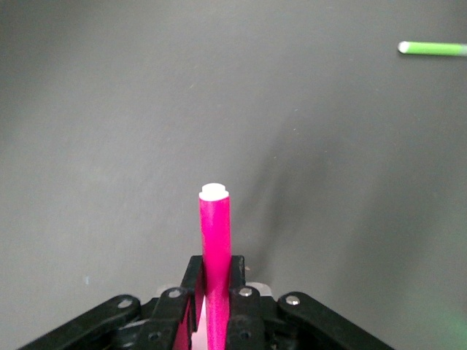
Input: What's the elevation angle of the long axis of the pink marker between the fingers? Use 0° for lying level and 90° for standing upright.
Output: 13°
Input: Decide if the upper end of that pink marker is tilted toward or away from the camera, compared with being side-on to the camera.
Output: toward
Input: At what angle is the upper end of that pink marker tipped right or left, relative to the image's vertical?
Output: 1° left
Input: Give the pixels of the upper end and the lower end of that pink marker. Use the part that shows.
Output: (214, 183) and (218, 349)
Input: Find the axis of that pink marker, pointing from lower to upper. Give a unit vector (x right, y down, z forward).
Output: [-0.01, -0.97, -0.22]
